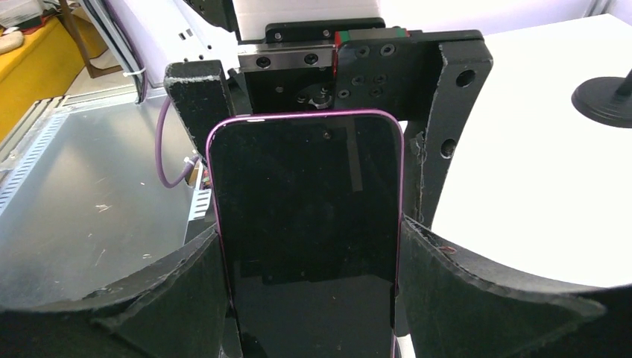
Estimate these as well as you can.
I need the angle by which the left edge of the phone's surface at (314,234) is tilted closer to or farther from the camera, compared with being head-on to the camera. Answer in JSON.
{"direction": "closer", "degrees": 5}

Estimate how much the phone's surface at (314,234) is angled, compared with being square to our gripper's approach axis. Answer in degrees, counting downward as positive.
-31

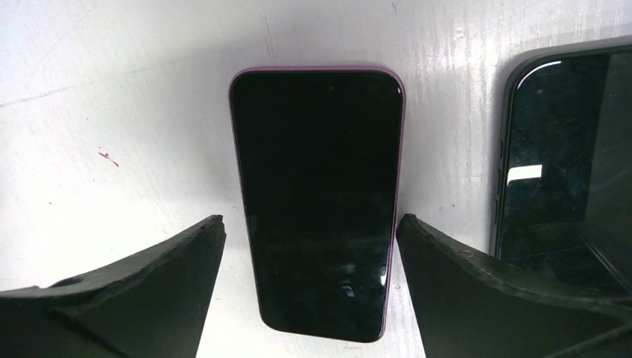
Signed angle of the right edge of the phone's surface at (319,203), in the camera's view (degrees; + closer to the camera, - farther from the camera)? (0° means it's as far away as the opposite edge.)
10

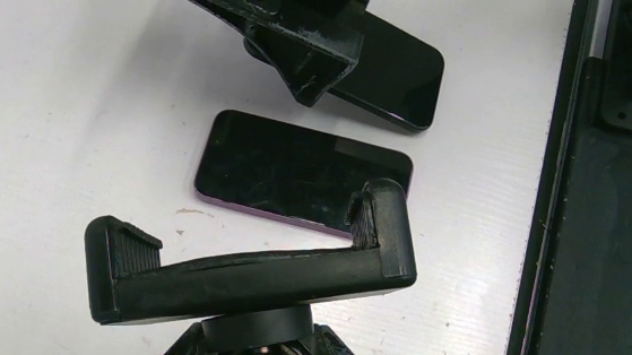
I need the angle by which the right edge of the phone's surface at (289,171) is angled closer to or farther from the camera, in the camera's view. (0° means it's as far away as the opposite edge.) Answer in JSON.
{"direction": "farther", "degrees": 3}

